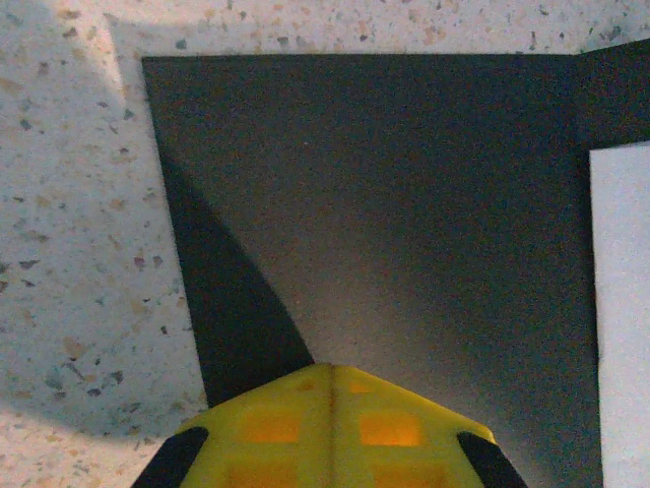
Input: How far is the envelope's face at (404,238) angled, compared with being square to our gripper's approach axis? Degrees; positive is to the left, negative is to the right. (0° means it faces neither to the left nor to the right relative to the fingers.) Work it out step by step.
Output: Normal (right, down, forward): (0.36, 0.04, -0.93)
Fingers: (0.02, -0.46, 0.89)
Result: -24
